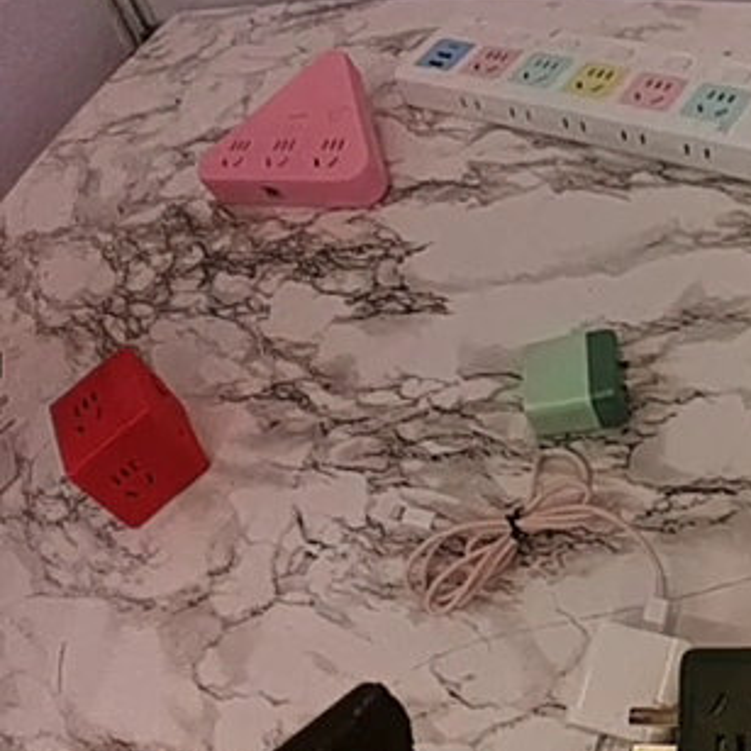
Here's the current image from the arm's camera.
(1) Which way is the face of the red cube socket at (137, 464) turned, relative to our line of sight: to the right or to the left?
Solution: right
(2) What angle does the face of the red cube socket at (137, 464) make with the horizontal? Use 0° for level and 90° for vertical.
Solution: 89°
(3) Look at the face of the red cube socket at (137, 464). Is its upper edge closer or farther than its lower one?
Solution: closer
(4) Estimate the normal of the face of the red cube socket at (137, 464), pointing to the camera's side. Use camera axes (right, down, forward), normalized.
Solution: (0.43, 0.57, -0.70)
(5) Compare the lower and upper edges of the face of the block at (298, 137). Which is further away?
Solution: upper
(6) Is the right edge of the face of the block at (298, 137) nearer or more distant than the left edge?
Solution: nearer
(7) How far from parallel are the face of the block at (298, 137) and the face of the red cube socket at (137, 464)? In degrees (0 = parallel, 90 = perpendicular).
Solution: 82°
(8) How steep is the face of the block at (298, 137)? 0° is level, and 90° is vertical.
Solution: 11°
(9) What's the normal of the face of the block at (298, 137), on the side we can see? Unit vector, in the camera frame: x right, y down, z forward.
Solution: (-0.46, -0.40, -0.79)
